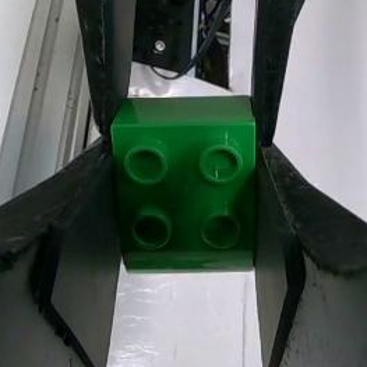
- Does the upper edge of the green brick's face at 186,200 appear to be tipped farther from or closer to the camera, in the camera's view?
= closer
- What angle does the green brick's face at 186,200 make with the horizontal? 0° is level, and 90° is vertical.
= 49 degrees
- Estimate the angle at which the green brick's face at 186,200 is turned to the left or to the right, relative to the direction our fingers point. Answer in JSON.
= {"direction": "none", "degrees": 0}
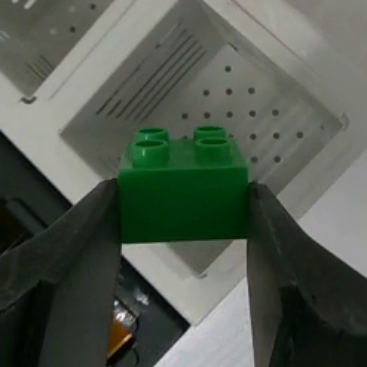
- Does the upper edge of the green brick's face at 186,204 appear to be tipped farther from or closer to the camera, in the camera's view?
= closer
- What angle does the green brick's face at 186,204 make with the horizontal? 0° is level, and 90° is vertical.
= 18 degrees
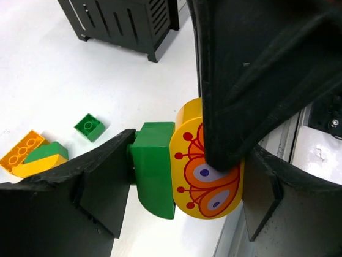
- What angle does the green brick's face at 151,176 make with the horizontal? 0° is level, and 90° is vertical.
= 45 degrees
